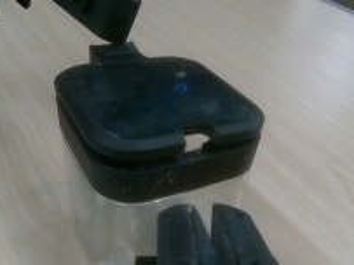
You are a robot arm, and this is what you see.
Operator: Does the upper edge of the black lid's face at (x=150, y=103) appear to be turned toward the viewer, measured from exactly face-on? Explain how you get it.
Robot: Normal (right, down, forward): x=0.07, y=-0.84, z=-0.55
Result: no
